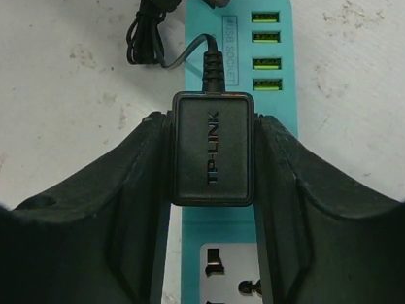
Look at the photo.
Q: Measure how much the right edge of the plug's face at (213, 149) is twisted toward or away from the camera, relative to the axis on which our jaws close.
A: 0 degrees.
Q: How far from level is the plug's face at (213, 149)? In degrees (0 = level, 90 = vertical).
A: 7 degrees.
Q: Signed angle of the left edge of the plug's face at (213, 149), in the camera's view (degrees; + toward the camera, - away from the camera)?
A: -1
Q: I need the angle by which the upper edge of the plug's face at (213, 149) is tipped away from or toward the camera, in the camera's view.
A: 7 degrees away from the camera.
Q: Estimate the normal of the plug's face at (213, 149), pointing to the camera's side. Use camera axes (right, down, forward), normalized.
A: x=-0.03, y=-0.11, z=-0.99
